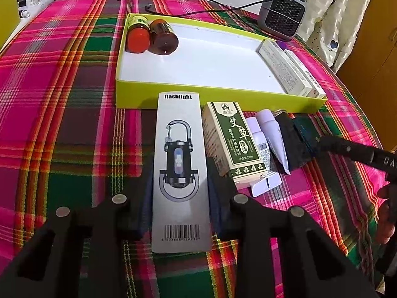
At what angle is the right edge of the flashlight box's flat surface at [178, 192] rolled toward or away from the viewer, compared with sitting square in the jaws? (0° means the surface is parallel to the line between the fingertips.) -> Away by 1°.
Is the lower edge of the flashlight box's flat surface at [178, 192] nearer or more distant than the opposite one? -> Nearer.
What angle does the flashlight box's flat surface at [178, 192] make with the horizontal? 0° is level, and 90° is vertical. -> 11°.
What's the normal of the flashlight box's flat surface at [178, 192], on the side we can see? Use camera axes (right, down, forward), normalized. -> [0.11, -0.44, -0.89]
